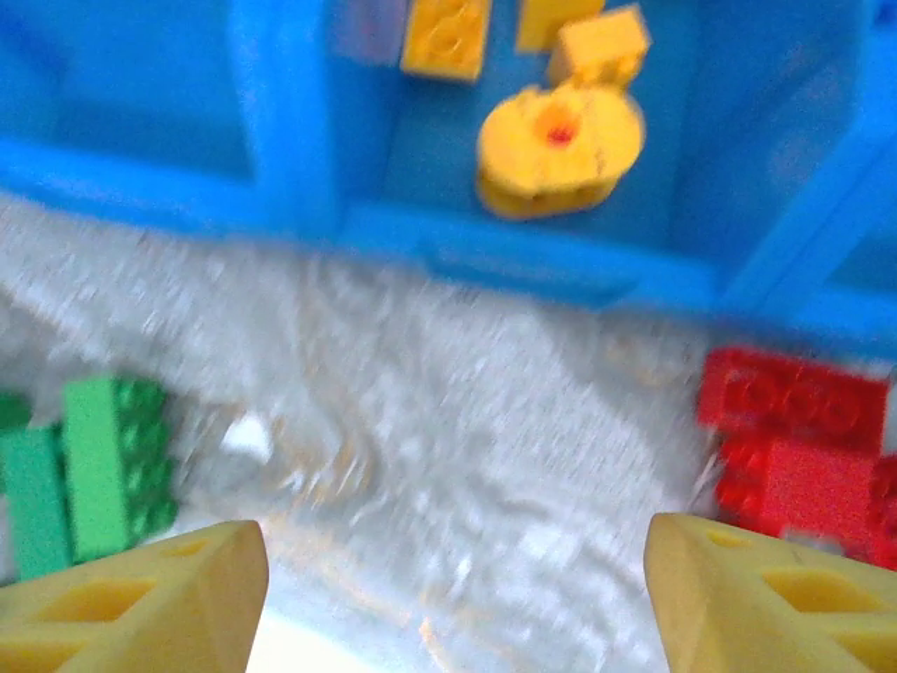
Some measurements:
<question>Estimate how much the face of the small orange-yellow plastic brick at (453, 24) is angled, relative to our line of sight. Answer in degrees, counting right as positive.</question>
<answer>3</answer>
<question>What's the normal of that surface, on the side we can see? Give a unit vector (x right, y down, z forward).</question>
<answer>x=0.04, y=-0.07, z=-1.00</answer>
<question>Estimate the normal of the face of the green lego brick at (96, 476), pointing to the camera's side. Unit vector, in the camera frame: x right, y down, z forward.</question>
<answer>x=0.00, y=-0.12, z=-0.99</answer>
